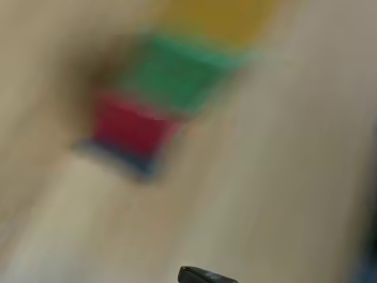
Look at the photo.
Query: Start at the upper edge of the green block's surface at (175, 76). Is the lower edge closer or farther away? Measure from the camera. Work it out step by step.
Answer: Normal (right, down, forward): [-0.26, 0.77, -0.58]
Result: Farther away.
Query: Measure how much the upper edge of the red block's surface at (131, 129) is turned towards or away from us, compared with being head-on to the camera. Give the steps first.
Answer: Normal (right, down, forward): [-0.14, 0.81, -0.56]
Result: Towards by 55 degrees.
